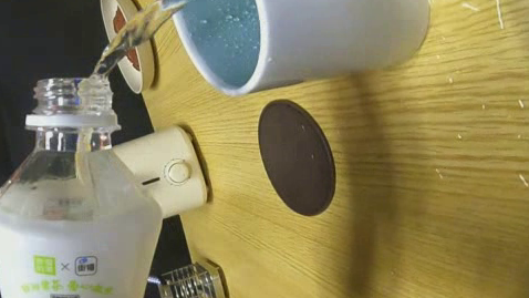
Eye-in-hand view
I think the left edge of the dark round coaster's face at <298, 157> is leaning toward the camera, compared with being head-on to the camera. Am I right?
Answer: no
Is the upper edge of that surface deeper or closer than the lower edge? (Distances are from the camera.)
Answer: closer
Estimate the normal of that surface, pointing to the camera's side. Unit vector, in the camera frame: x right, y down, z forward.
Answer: [-0.85, 0.28, -0.44]
